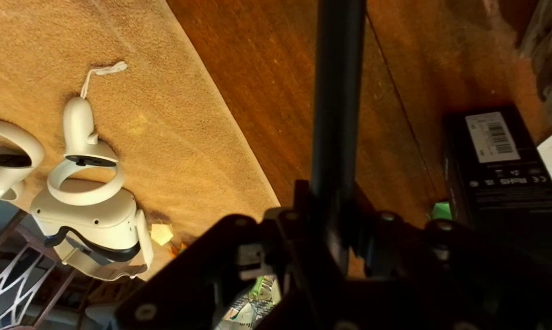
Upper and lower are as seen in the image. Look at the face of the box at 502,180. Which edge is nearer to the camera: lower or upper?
Lower
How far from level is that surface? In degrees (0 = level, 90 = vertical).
90 deg
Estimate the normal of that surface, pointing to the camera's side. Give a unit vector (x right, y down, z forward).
x=-0.29, y=-0.67, z=-0.68
